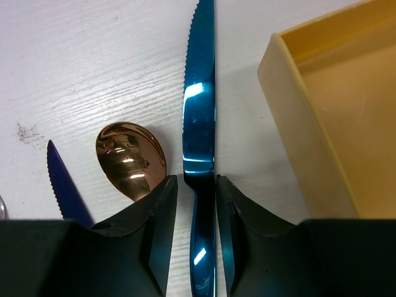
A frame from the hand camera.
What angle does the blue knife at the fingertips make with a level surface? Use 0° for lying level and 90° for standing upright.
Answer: 1°
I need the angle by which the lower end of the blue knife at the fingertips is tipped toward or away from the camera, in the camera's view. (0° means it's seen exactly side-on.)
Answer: 9° away from the camera
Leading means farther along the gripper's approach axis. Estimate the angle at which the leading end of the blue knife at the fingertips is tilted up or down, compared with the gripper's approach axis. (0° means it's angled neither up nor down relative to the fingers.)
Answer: 48° up
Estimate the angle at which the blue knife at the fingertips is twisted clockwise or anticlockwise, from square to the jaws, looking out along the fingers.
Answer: 0°
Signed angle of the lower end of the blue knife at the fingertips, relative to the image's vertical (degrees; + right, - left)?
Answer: 1
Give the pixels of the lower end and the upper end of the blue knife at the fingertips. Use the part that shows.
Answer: 202,296 and 198,0
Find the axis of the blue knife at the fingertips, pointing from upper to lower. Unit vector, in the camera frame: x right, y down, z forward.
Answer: x=0.01, y=0.99, z=0.12
